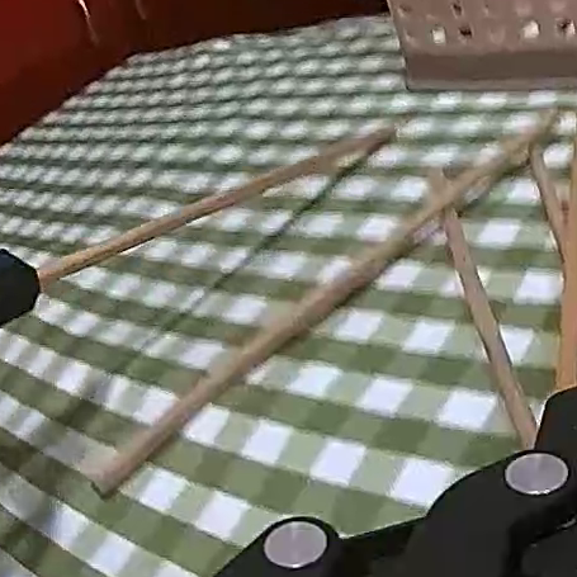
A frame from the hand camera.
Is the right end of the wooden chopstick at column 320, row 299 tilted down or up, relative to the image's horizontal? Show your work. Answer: Ends: right column 558, row 116; left column 94, row 485
Result: Up.
